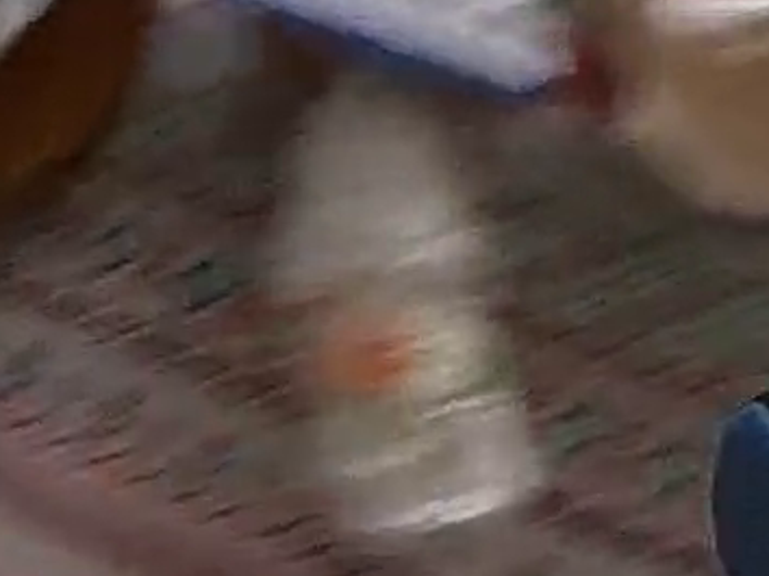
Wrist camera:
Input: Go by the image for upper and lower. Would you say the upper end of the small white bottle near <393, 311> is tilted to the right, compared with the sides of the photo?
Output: nope
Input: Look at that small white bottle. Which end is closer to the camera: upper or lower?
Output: the lower end
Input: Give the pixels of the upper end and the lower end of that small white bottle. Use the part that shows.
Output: <340, 81> and <444, 542>
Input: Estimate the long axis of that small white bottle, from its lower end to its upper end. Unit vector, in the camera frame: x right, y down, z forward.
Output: [-0.21, -0.93, 0.29]
